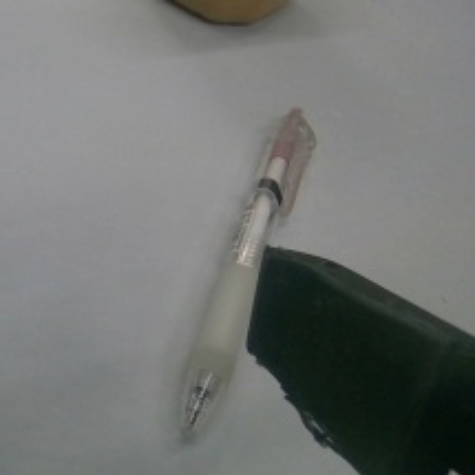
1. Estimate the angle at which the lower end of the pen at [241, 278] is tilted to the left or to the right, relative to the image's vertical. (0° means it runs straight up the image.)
20 degrees left
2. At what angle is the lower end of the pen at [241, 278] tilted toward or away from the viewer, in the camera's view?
47 degrees toward
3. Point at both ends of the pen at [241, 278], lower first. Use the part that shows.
[184, 434] and [301, 109]
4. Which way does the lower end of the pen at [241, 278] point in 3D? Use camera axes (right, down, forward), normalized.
(-0.23, 0.66, -0.72)
